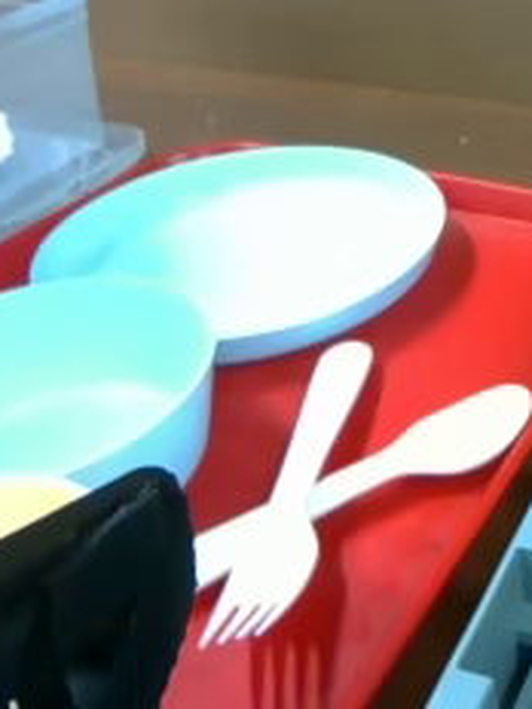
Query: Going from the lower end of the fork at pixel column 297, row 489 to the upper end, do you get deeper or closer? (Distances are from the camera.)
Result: deeper
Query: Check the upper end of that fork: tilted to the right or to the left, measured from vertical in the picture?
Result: right
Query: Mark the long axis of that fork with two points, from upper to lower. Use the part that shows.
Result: column 348, row 340 and column 241, row 655
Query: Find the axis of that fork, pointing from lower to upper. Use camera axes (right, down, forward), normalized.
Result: [0.23, -0.55, 0.80]
